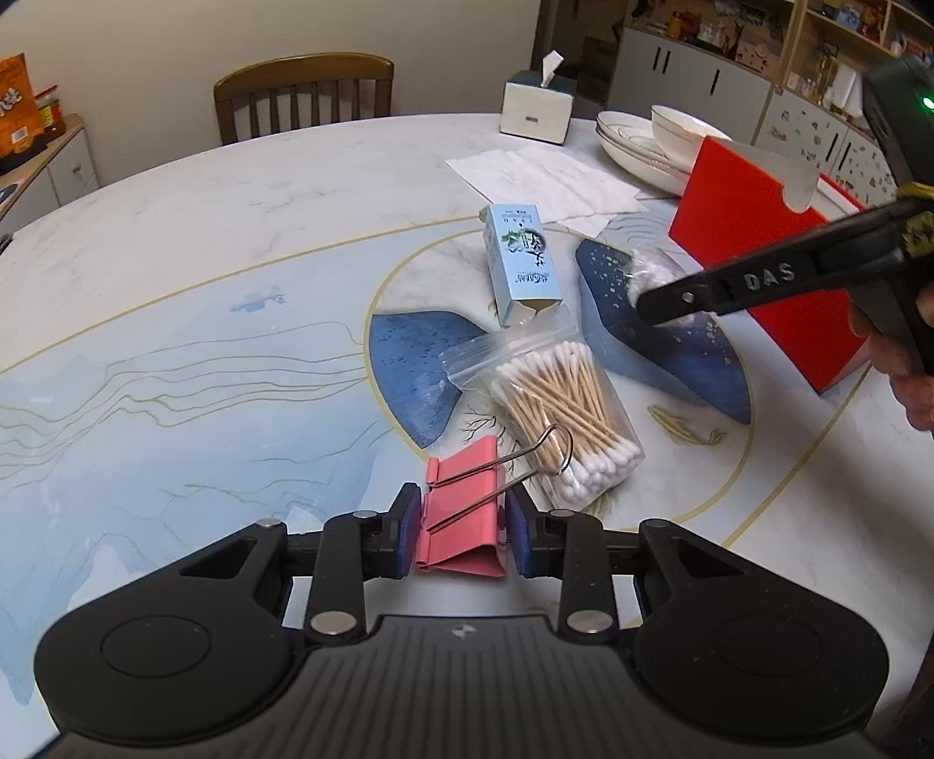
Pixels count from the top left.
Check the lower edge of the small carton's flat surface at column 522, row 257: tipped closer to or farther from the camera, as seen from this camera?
closer

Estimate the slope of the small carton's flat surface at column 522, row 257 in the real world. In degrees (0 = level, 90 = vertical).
19°

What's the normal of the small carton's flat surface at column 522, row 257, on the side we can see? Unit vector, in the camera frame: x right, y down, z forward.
x=0.03, y=-0.37, z=-0.93

